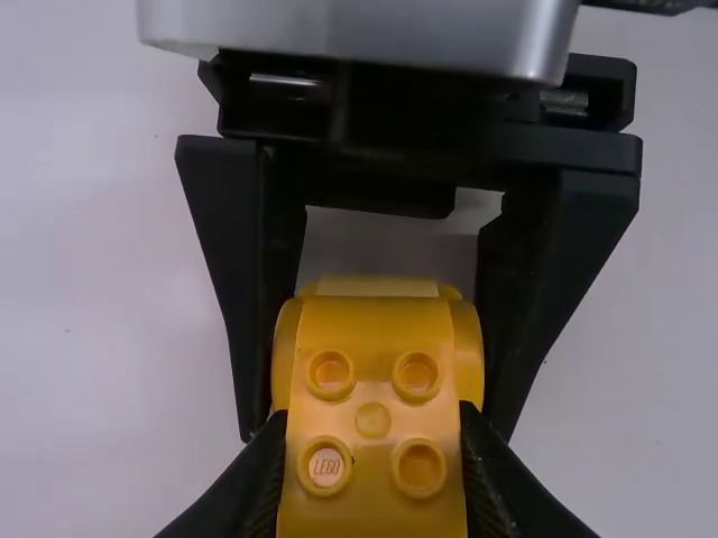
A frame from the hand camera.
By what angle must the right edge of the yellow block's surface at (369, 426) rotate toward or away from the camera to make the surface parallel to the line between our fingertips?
turn it 1 degree toward the camera
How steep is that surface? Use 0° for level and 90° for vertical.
2 degrees
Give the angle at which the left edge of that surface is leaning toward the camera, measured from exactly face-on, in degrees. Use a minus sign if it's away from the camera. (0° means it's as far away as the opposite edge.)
1
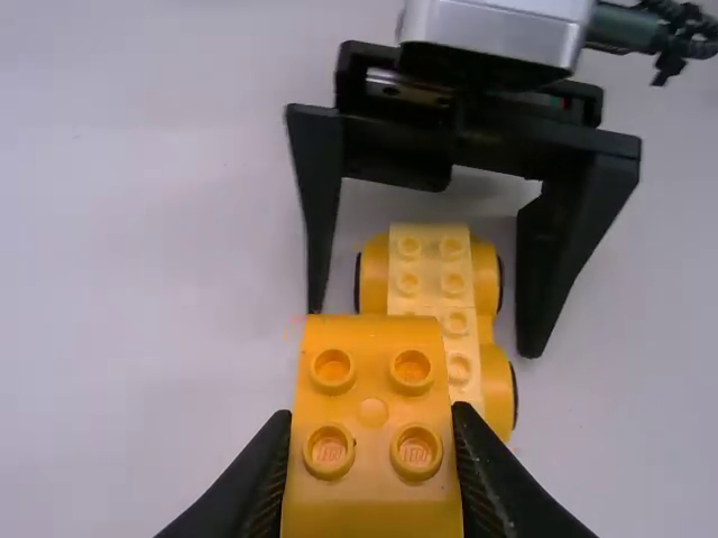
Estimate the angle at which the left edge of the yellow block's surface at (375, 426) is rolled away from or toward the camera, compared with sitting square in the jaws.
1 degree toward the camera
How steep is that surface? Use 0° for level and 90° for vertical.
5 degrees
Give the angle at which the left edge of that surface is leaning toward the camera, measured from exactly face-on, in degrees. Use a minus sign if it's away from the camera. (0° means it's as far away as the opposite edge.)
1
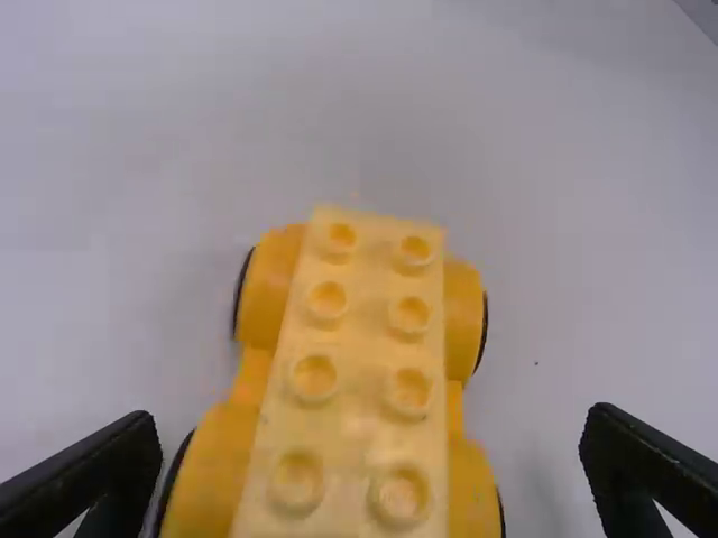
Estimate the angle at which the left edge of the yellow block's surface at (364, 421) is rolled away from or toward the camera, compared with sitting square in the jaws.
7 degrees toward the camera
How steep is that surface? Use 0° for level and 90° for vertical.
1 degree
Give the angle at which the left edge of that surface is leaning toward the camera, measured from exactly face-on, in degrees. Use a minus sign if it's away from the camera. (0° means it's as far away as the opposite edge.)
7
